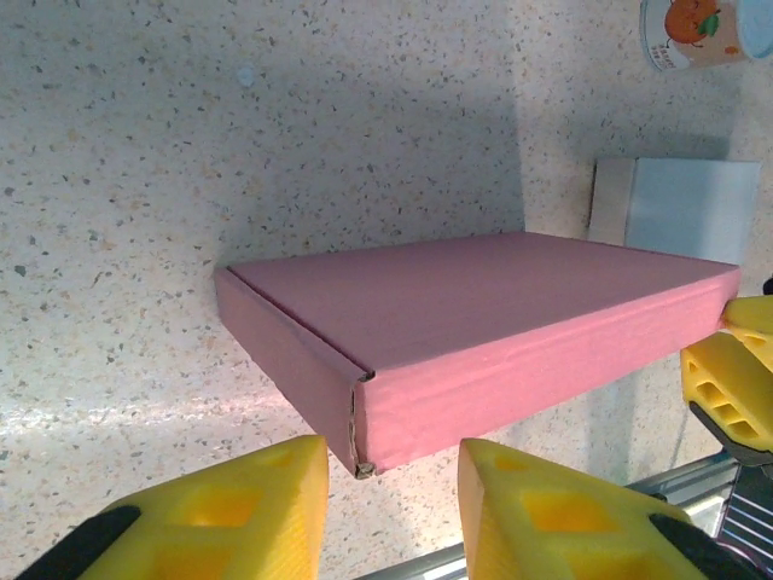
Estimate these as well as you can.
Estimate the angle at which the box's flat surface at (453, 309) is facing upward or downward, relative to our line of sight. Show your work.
Normal (right, down, forward): x=0.00, y=-0.96, z=-0.28
Result: upward by 71 degrees
